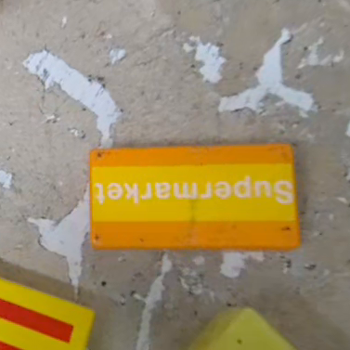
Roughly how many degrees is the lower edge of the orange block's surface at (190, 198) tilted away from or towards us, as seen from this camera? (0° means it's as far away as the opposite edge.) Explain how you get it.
Normal (right, down, forward): x=0.14, y=-0.18, z=-0.97
Result: 8 degrees towards us

